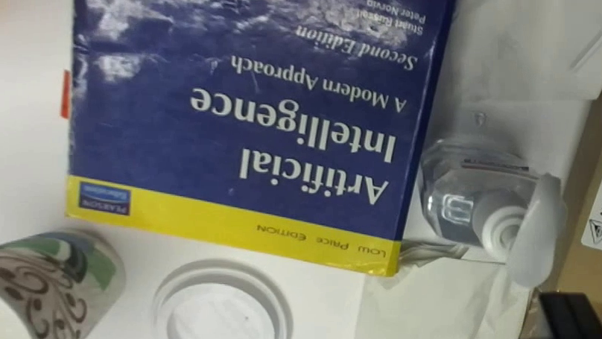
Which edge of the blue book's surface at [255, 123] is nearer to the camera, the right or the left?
the right edge
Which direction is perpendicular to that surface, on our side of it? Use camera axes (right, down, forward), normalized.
(-0.11, 0.20, -0.97)
